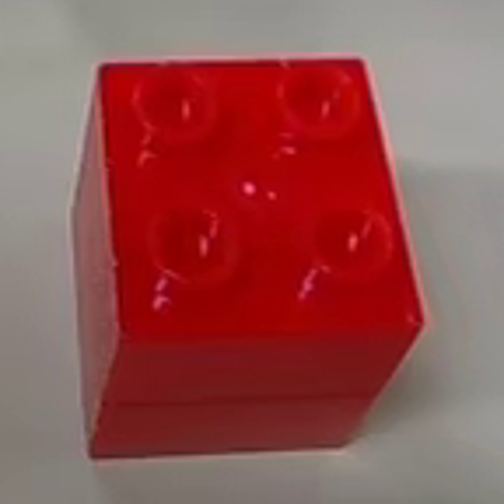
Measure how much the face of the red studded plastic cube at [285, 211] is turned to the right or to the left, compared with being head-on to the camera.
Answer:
13 deg right
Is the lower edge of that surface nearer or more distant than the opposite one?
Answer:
nearer
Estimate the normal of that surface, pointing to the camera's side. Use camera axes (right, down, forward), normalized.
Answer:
x=0.20, y=-0.33, z=-0.92
